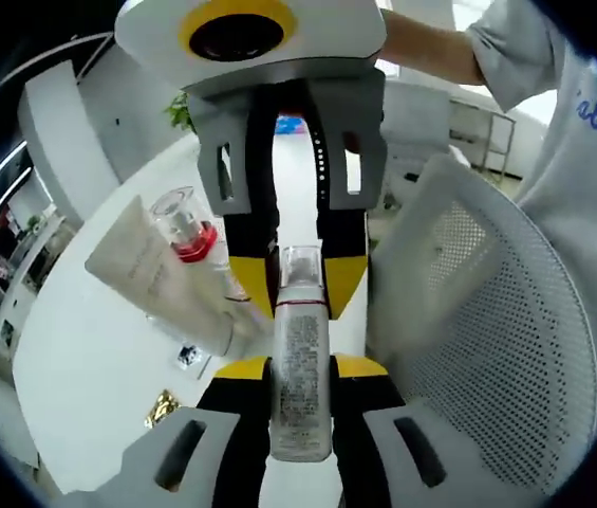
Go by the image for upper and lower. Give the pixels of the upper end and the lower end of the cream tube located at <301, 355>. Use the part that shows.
<301, 247> and <301, 462>
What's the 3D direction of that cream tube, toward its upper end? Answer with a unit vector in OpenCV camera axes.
x=0.00, y=-0.75, z=0.66
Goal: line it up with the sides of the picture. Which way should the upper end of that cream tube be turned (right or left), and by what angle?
0 degrees
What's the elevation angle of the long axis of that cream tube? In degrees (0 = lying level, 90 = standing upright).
2 degrees
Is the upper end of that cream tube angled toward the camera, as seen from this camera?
no
